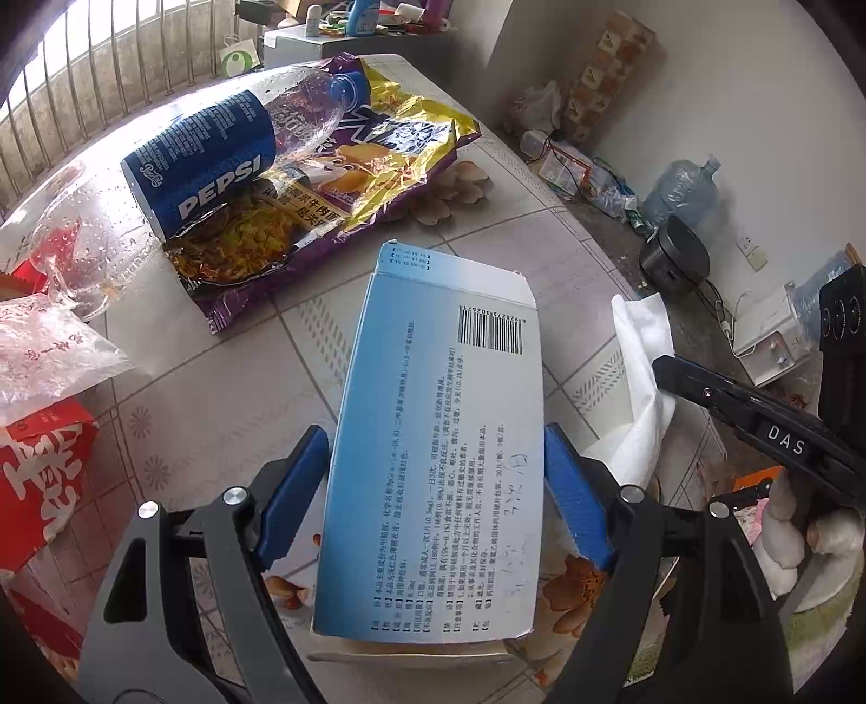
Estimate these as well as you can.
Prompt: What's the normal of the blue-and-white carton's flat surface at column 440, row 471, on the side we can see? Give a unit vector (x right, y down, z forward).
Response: [0.22, -0.43, -0.87]

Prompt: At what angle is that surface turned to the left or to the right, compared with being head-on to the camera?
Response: right by 14°

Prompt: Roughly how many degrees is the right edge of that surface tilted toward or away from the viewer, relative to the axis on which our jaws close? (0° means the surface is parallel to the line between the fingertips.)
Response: away by 13°

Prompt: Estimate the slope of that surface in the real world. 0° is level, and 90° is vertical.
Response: 1°

